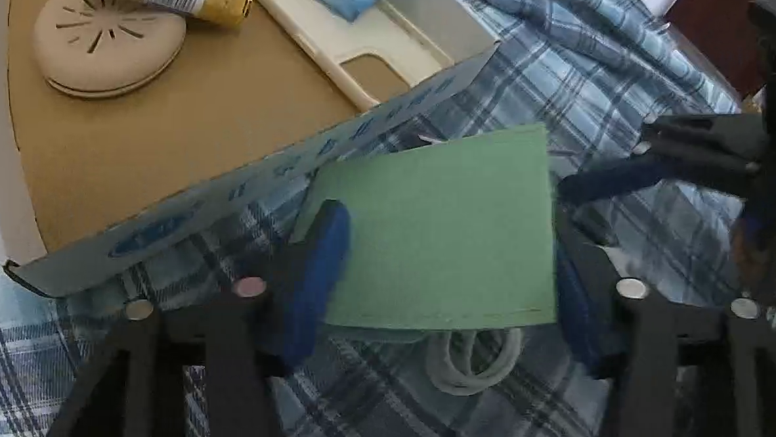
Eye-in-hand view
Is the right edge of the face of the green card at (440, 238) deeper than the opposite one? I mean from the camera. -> No.
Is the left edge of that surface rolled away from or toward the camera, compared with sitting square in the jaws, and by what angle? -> 24° away.
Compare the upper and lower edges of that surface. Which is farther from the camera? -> Upper.
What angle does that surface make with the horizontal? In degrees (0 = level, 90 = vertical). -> 46°.
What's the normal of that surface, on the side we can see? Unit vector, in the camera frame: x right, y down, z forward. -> (-0.48, -0.50, -0.72)
